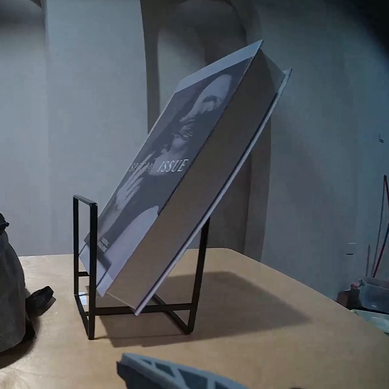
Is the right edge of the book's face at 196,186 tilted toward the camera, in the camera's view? No.
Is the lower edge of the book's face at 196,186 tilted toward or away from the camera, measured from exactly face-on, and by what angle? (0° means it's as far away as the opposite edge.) 3 deg away.
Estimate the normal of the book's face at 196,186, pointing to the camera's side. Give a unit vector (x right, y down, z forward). (0.48, 0.07, -0.87)
